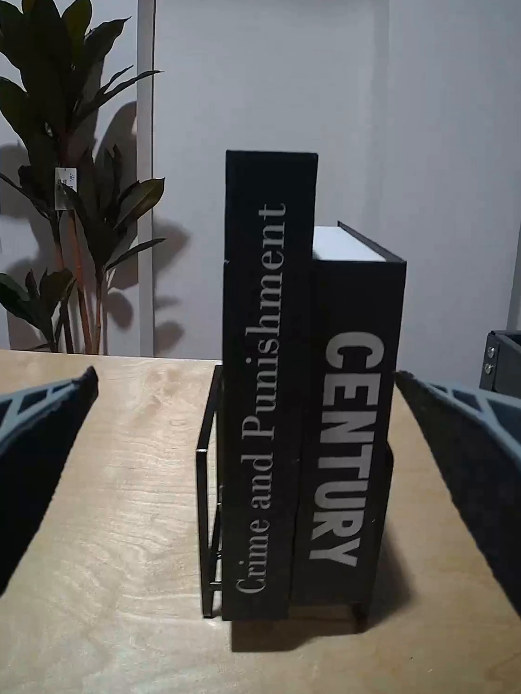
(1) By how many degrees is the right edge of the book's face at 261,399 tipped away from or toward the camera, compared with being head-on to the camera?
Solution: 3° away from the camera
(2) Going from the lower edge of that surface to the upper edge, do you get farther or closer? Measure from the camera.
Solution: closer
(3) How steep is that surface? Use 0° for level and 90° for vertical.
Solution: 90°
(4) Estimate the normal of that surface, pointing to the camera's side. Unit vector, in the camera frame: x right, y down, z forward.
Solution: (0.04, 0.38, -0.92)
